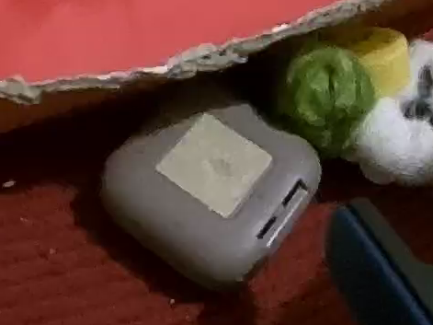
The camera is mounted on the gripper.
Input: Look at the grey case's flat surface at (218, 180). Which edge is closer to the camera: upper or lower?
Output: lower
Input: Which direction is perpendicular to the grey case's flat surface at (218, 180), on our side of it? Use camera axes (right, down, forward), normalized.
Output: [0.07, -0.50, -0.87]
